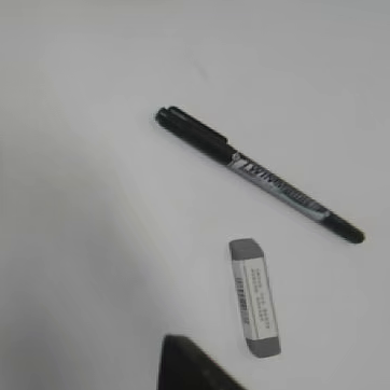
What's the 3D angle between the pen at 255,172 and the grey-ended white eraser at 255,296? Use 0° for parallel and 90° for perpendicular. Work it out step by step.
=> Ends: right 362,242; left 159,110
Axis, left to right (right, down, forward): x=0.80, y=0.54, z=0.27
Other ends: upper 244,239; lower 267,357
Other axis, lower to upper: x=-0.19, y=-0.98, z=0.06
Result: 49 degrees
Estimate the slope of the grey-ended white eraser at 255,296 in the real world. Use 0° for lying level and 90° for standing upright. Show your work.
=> Ends: upper 244,239; lower 267,357
Axis, lower to upper (right, down, forward): x=-0.19, y=-0.98, z=0.06
Up: x=0.38, y=-0.11, z=-0.92
Result: 1 degree
